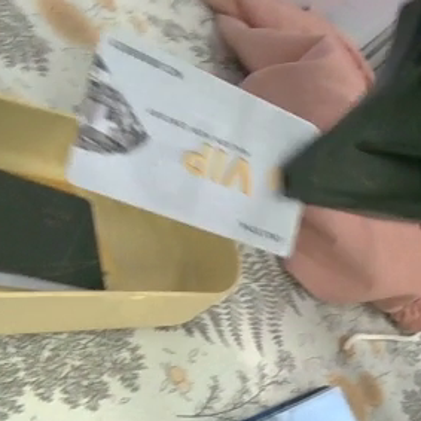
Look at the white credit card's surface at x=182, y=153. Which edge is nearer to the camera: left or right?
Left
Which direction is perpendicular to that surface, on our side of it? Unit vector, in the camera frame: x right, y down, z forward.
(0.36, -0.05, -0.93)
